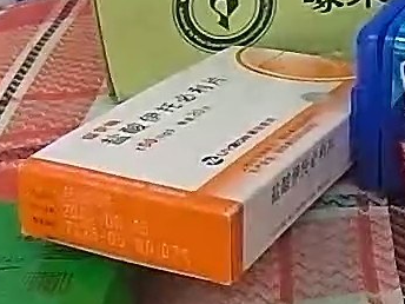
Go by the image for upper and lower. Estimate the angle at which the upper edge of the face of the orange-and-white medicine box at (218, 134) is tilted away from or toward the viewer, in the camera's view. 68° away
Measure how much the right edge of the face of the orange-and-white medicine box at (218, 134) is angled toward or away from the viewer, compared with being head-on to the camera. 0°
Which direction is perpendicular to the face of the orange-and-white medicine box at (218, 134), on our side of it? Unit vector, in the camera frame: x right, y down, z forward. [-0.01, -0.92, -0.39]
